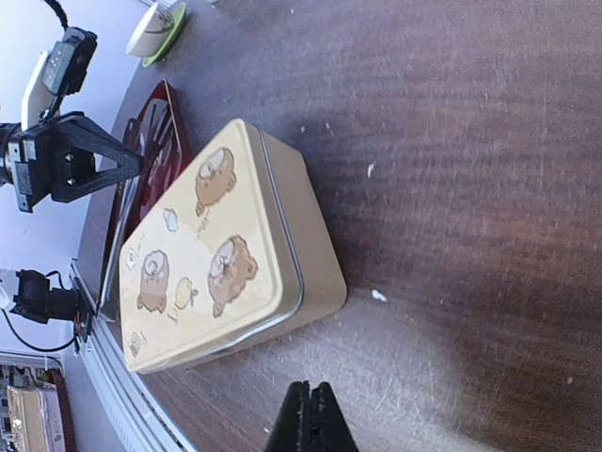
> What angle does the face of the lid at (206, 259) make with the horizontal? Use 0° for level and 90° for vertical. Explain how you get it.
Normal (right, down, forward): [-0.63, -0.18, -0.75]
Up: [-0.63, -0.22, -0.74]
Result: 2°.
